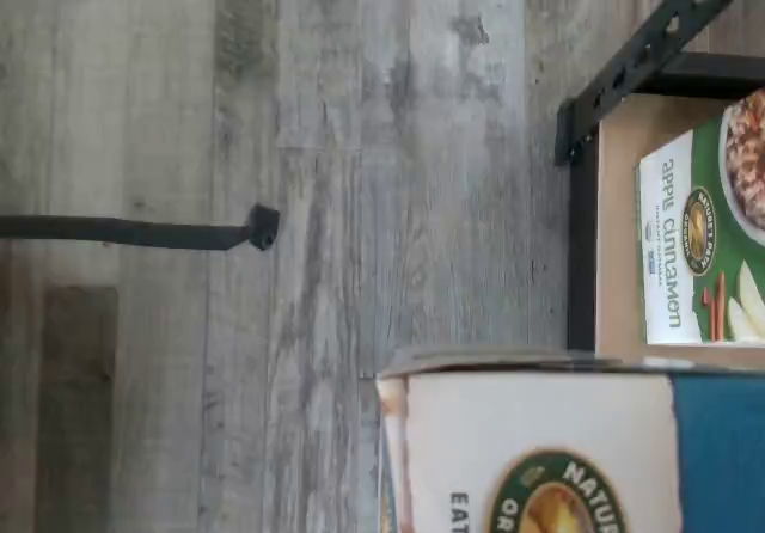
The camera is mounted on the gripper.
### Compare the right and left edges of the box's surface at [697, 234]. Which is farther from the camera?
Left

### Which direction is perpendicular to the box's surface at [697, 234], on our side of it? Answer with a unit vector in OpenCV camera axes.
(-1.00, 0.02, -0.08)

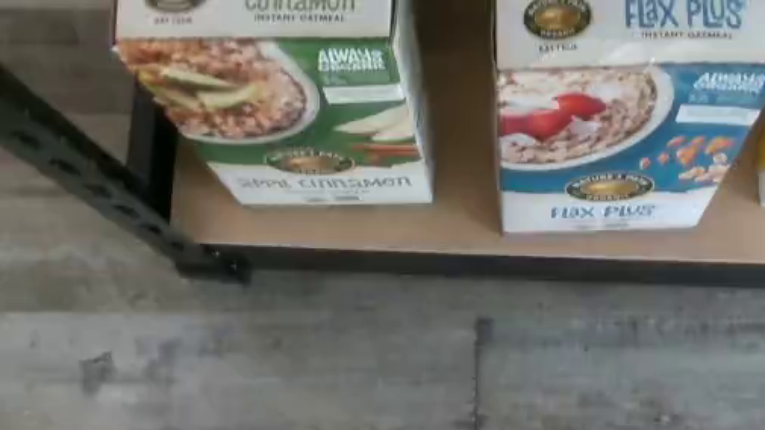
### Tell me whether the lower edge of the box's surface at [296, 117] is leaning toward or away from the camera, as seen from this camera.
Away

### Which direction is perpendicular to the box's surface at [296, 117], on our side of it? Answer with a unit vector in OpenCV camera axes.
(-0.02, 0.94, -0.34)

